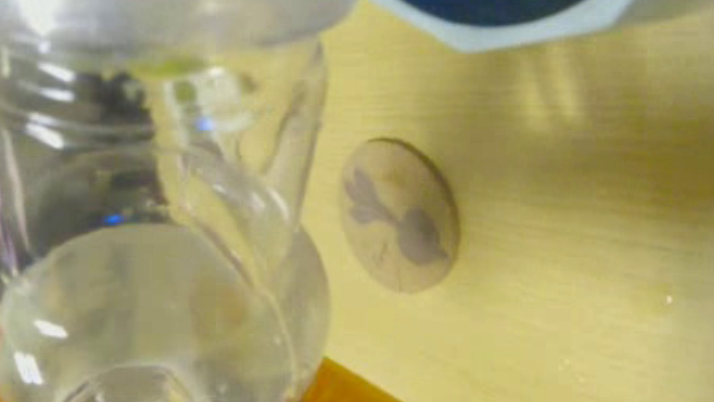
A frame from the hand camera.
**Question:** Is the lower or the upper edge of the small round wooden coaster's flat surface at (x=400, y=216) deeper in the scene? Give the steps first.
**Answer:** Normal (right, down, forward): x=-0.77, y=0.27, z=-0.57
Result: the lower edge

